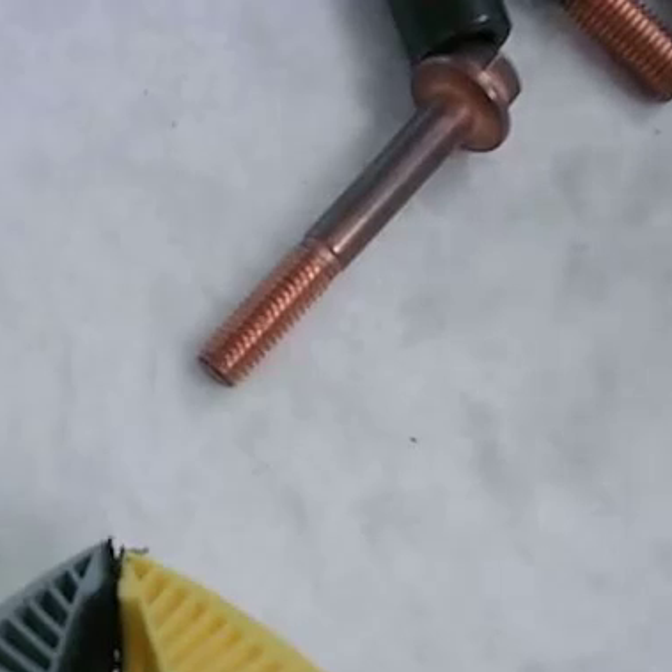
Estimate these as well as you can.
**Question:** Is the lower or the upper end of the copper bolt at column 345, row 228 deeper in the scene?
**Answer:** upper

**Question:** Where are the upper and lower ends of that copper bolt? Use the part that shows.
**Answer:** column 502, row 55 and column 212, row 376

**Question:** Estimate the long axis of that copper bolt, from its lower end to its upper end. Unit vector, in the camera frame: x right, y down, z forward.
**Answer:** (0.63, -0.72, 0.29)

